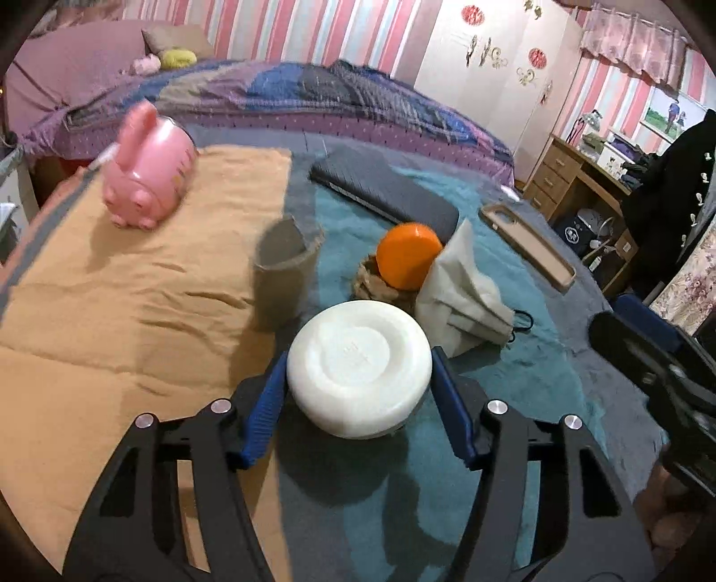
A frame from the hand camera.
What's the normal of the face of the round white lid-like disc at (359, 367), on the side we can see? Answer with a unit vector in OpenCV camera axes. (-0.04, -0.63, -0.77)
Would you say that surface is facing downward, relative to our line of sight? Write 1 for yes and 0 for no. 0
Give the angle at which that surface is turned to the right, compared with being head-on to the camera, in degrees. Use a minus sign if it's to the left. -2
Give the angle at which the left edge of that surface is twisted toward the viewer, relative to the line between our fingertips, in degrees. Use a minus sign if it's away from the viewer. -3
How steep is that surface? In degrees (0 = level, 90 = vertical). 17°
